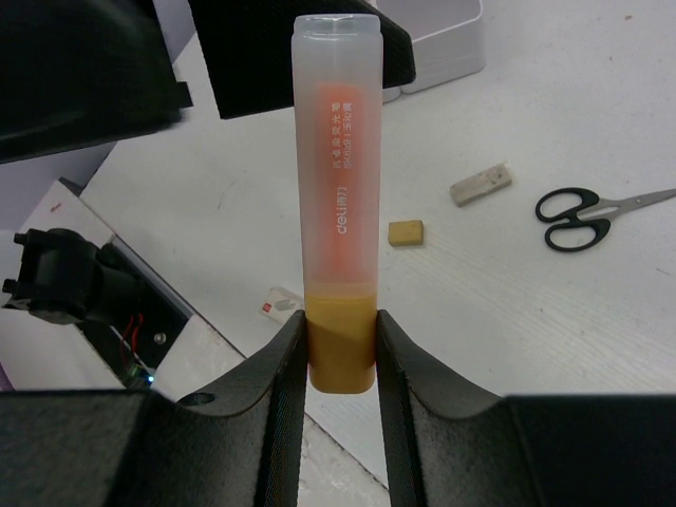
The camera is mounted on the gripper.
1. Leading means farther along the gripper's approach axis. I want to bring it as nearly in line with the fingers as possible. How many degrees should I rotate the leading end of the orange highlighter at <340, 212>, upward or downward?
Turn it down by 62 deg
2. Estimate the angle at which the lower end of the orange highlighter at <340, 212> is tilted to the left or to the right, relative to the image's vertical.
Right by 2 deg
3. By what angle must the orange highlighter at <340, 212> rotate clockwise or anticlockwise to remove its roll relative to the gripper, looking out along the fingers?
Turn it clockwise by 1 deg
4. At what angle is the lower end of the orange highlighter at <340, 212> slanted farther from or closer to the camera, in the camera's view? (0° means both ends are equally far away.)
Farther by 19 deg
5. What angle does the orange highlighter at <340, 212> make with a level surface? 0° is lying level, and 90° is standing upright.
38 deg
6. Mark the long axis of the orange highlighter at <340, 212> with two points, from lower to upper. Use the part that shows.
<345, 393> and <335, 14>
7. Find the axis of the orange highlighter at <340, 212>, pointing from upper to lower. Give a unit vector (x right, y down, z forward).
x=0.03, y=0.93, z=0.36
